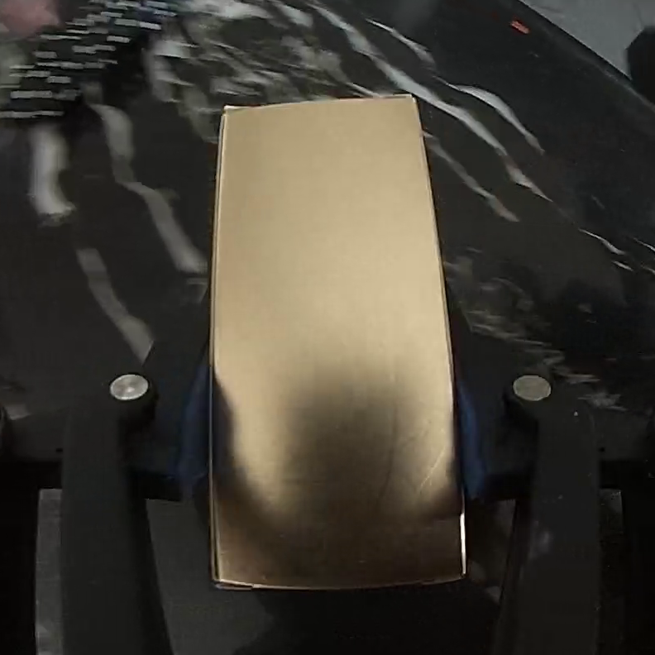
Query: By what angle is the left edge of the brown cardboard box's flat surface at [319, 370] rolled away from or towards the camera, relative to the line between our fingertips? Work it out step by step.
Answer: Normal (right, down, forward): x=-0.06, y=-0.14, z=-0.99
Line between the fingertips: x=1.00, y=0.00, z=0.02
Result: 5° away from the camera.
